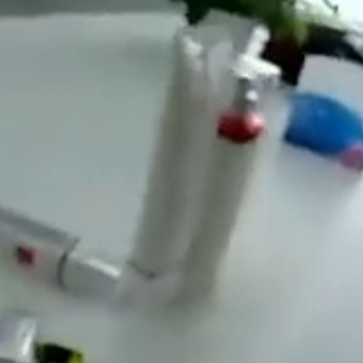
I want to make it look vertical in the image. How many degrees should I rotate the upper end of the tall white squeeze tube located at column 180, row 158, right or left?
Turn it 13 degrees left
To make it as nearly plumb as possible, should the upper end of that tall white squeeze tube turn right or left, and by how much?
0 degrees
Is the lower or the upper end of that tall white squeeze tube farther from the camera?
The lower end
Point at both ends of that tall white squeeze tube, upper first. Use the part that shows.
column 207, row 35 and column 149, row 281
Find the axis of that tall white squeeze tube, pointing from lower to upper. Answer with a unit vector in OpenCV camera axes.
[0.23, -0.89, -0.40]
